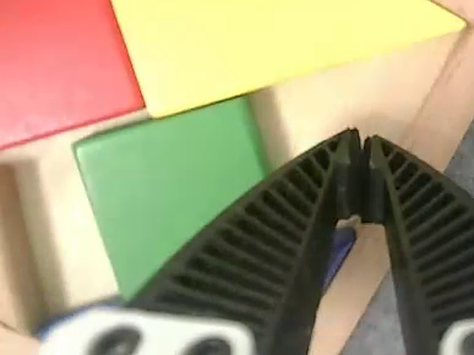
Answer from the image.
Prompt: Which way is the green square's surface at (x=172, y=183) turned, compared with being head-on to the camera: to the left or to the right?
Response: To the left.

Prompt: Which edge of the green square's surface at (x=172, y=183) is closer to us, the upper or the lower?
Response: The upper edge.

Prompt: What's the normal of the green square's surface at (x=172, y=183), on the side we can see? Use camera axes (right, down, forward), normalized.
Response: x=-0.12, y=0.26, z=-0.96

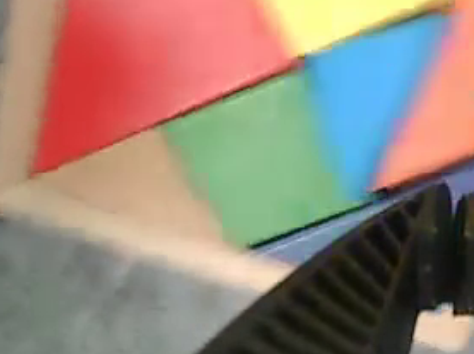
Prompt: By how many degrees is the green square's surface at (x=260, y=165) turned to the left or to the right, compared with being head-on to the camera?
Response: 23° to the left.

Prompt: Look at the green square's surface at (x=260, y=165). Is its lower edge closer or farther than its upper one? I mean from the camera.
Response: Farther.

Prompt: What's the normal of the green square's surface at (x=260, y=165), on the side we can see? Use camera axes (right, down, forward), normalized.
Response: x=-0.36, y=0.50, z=-0.79

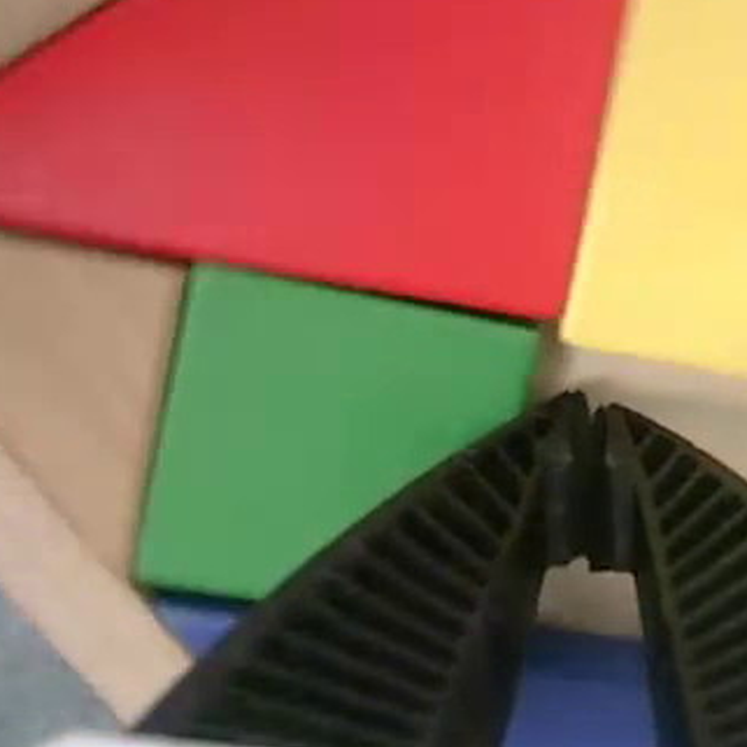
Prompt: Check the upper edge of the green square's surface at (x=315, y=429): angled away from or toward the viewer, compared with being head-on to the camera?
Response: Toward the viewer.

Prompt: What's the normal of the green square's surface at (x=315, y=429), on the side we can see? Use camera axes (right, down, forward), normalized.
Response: x=-0.08, y=0.30, z=-0.95

